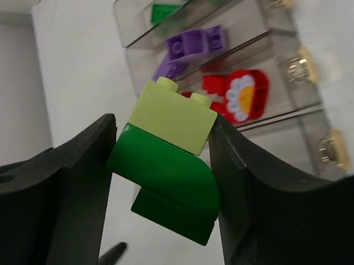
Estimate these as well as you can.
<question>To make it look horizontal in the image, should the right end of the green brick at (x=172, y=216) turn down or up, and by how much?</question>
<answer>Turn it 27° up</answer>
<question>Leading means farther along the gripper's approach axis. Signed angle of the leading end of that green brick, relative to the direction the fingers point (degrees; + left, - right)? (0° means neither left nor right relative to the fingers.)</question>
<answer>66</answer>
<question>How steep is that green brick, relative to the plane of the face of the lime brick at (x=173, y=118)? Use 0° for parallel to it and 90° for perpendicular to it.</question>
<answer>5°</answer>
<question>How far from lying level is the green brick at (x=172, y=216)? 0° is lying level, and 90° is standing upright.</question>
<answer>30°</answer>
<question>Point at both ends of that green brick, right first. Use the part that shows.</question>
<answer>(x=209, y=235) and (x=136, y=198)</answer>
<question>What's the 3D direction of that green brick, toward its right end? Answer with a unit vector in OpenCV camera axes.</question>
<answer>(0.91, 0.41, -0.09)</answer>
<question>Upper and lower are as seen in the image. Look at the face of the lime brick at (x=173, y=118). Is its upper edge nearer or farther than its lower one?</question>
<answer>Farther</answer>
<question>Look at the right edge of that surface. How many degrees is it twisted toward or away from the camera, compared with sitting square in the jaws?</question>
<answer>7° away from the camera</answer>
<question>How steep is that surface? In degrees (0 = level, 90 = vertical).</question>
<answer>56°</answer>
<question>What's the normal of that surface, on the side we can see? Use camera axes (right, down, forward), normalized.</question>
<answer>(0.12, -0.25, -0.96)</answer>
